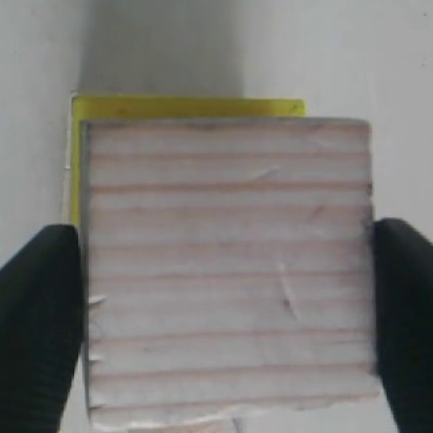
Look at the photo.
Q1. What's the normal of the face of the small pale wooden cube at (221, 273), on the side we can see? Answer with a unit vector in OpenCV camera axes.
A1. x=0.19, y=0.07, z=-0.98

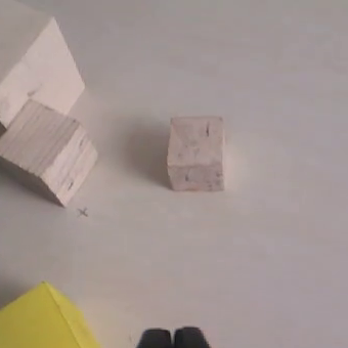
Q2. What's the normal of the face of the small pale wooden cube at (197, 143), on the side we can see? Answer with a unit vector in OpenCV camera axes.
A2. x=-0.12, y=-0.45, z=-0.89

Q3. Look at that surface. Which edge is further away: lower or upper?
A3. upper

